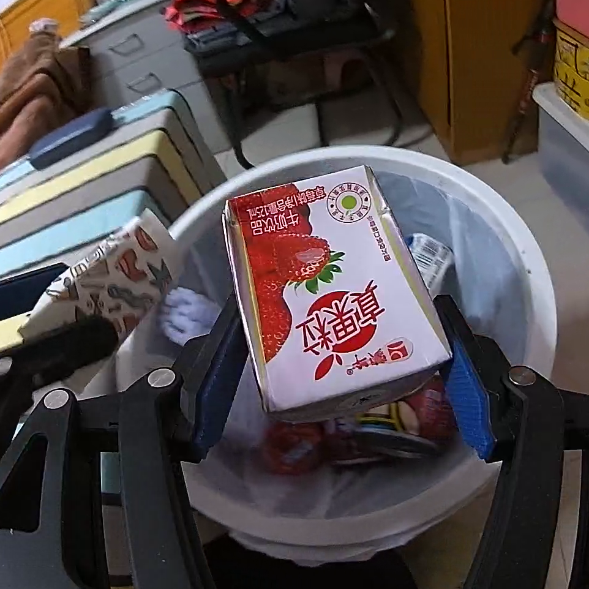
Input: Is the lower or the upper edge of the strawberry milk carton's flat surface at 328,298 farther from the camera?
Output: Upper.
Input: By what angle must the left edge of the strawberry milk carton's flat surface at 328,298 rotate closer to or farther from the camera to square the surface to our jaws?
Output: Turn it closer to the camera by 3°.
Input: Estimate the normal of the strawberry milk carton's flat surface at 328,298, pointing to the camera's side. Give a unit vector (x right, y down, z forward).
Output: (-0.14, -0.40, -0.91)
